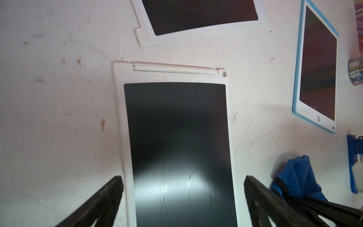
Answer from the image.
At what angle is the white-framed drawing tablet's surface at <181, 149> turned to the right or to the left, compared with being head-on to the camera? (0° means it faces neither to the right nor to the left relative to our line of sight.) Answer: 23 degrees to the right
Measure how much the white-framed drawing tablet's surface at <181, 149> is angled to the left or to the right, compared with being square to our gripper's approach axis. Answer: 26 degrees to the right
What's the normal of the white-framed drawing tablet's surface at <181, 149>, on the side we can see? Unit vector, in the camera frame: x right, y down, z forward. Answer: (0.38, -0.05, -0.92)
